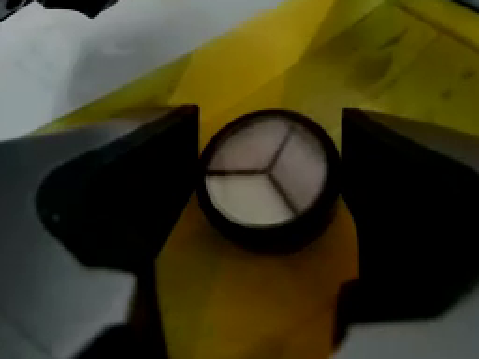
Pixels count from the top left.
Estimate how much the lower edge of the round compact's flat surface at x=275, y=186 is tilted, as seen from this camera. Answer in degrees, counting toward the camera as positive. 8
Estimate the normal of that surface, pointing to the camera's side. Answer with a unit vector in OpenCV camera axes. (-0.11, -0.16, -0.98)
